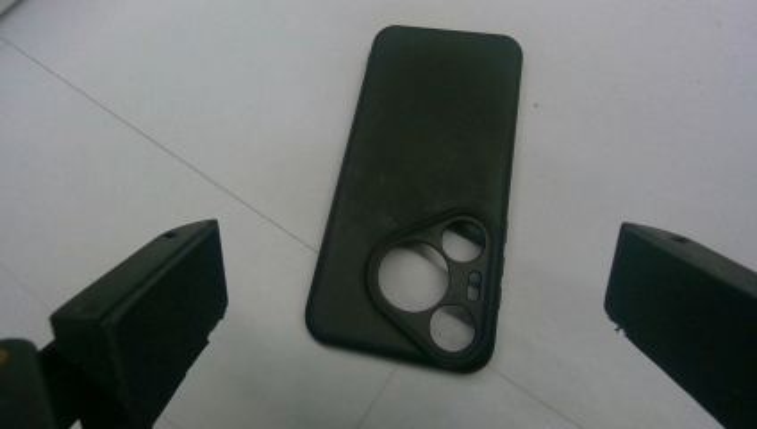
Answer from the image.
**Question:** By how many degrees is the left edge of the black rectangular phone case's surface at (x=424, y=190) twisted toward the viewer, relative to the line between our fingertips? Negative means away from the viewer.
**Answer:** -6

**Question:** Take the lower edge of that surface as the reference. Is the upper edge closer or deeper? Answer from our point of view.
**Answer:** Deeper

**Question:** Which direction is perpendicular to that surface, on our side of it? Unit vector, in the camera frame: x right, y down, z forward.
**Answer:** [-0.09, -0.34, -0.94]

